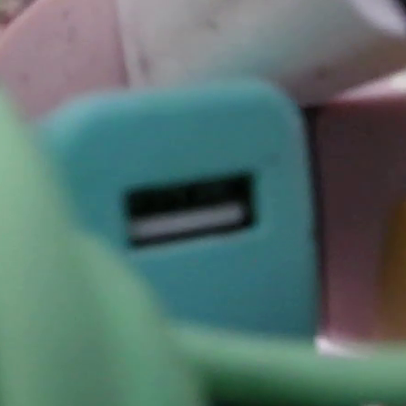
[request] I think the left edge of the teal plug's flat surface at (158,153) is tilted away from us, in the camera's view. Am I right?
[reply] No
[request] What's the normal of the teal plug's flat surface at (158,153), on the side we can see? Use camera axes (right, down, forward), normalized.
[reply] [0.33, 0.16, -0.93]
